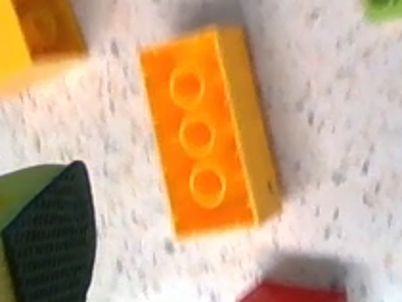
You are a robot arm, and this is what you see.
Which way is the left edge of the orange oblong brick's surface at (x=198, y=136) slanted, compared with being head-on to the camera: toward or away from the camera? away from the camera
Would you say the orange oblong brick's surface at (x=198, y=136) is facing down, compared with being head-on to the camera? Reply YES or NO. YES
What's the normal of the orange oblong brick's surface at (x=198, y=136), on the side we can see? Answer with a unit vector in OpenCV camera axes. [-0.46, 0.16, -0.88]
